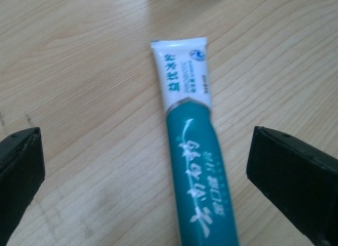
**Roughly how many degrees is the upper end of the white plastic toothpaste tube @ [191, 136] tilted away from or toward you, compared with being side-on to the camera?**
29 deg away

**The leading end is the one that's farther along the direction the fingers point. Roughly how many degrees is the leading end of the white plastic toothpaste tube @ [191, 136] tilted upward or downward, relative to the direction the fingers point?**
44 deg up

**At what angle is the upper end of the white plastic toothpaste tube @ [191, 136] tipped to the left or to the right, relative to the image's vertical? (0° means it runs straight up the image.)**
9 deg left

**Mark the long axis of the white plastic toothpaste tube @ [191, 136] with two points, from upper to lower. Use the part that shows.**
[175, 35] and [207, 245]

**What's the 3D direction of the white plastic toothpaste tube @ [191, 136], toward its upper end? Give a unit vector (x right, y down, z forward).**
x=-0.09, y=-0.88, z=0.46

